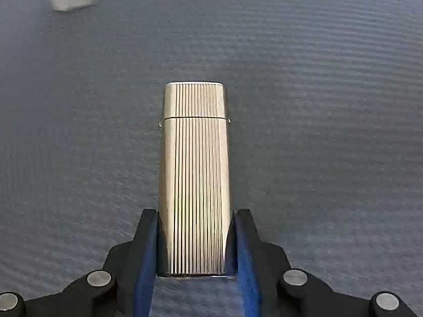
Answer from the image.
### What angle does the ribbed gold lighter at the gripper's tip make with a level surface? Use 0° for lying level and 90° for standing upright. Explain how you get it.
Ends: upper (x=194, y=81); lower (x=197, y=277)
Axis, lower to upper (right, down, forward): (-0.03, -0.94, 0.35)
Up: (-0.07, -0.34, -0.94)
Result: 1 degree

